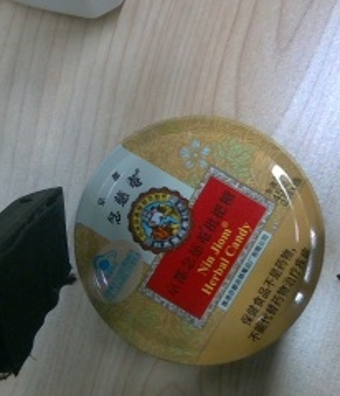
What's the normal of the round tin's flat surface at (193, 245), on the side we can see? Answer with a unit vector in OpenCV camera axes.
(-0.10, 0.04, -0.99)
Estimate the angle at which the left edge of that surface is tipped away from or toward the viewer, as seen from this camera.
away by 2°
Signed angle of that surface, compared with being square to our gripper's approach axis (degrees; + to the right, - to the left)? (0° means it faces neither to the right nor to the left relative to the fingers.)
-5
